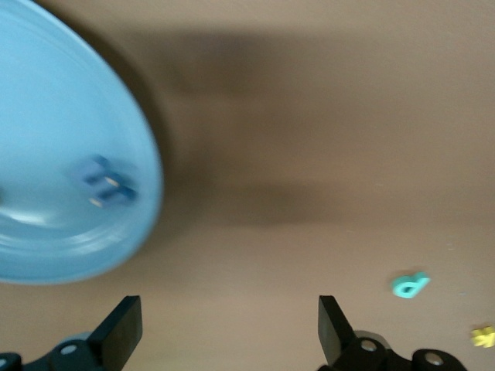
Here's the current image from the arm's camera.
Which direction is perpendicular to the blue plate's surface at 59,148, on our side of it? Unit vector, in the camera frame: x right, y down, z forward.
[0.05, 0.49, -0.87]
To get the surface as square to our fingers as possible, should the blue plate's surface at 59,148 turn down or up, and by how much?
turn it 25 degrees up
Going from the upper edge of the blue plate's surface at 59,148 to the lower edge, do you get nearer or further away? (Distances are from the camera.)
further away
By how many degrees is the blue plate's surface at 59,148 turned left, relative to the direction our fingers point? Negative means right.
-3
